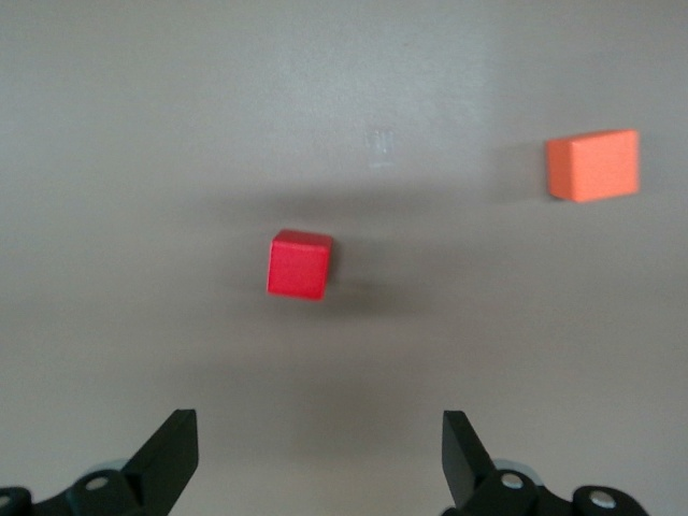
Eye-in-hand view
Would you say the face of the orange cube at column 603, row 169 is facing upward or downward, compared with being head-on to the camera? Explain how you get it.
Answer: Normal (right, down, forward): x=-0.06, y=0.31, z=-0.95
Result: down
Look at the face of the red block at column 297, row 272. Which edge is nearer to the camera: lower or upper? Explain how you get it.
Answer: Normal (right, down, forward): x=0.01, y=0.32, z=-0.95
Result: upper
